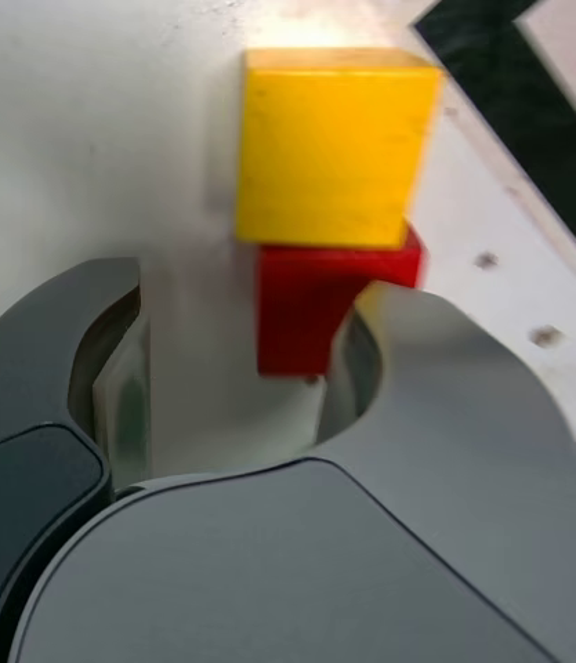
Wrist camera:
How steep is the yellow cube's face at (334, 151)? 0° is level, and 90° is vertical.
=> 1 degree
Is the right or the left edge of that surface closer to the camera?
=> left
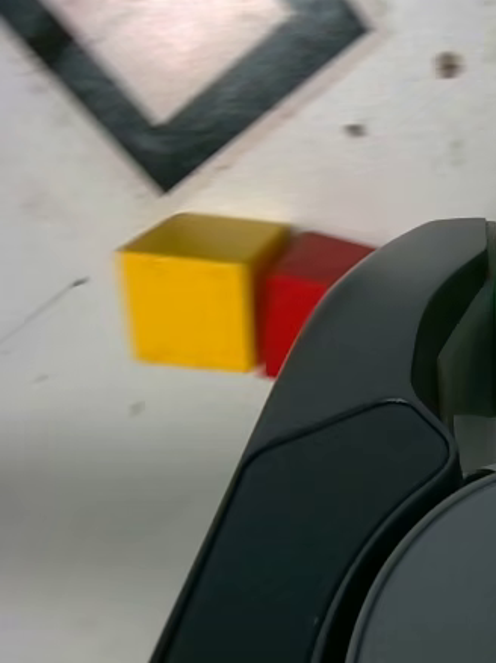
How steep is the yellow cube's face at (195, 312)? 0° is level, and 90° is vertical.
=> 3 degrees
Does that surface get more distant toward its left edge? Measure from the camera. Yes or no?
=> yes
